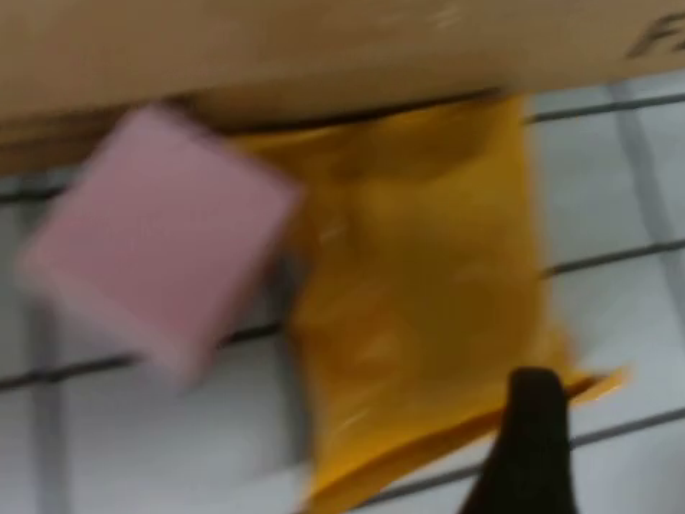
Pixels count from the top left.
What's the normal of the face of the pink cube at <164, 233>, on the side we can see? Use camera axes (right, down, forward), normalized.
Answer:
(0.08, -0.29, -0.95)
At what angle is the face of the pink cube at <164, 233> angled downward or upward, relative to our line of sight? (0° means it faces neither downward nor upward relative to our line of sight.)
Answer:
19° upward.
